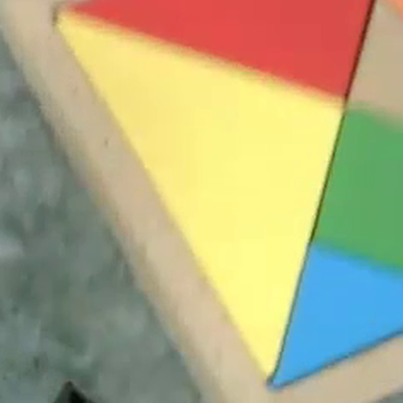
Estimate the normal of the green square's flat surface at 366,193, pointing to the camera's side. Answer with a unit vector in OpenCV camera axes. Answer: [0.38, -0.31, -0.87]
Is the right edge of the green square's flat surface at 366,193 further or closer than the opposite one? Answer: Further
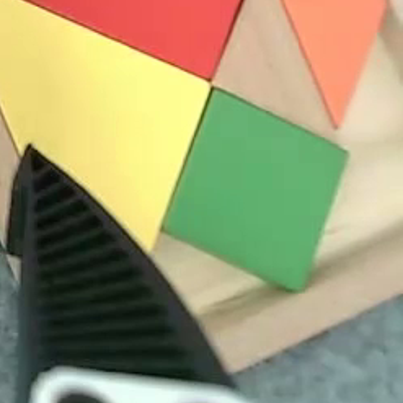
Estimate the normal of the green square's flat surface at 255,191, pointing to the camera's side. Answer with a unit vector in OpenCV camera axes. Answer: [0.45, 0.03, -0.89]
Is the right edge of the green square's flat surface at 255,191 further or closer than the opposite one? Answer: Further
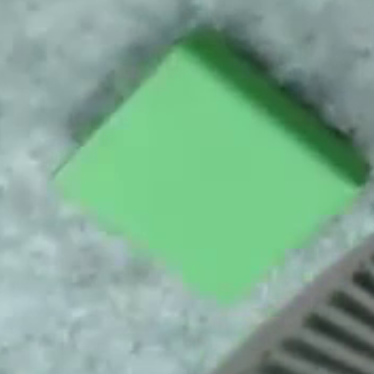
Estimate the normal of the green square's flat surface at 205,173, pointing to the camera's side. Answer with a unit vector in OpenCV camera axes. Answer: [-0.37, 0.57, -0.73]
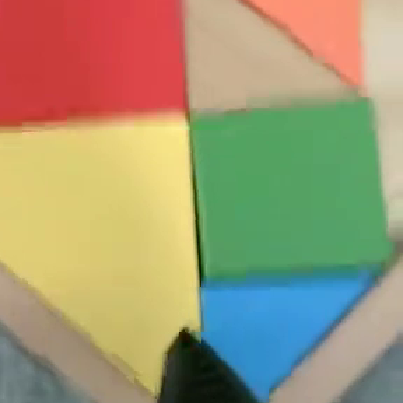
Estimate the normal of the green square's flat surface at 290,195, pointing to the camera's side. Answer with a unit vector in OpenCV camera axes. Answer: [0.23, 0.01, -0.97]
